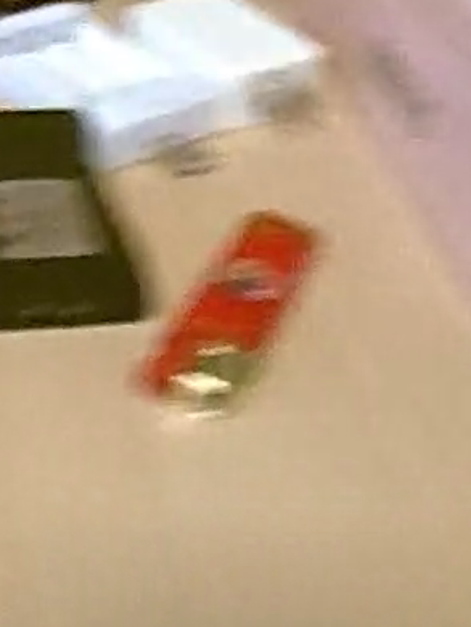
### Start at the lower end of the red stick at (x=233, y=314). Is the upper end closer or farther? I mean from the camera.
farther

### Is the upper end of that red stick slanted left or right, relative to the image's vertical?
right

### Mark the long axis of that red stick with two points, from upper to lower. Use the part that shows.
(x=293, y=215) and (x=173, y=412)

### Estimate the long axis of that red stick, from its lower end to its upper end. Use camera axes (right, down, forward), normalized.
x=0.34, y=-0.56, z=0.75

